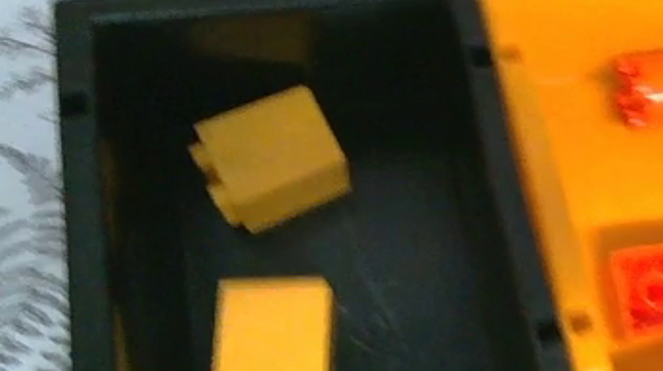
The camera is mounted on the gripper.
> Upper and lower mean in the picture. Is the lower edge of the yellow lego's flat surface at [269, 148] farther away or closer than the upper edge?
Closer
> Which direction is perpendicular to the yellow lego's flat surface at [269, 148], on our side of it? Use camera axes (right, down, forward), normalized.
x=-0.08, y=-0.28, z=-0.96
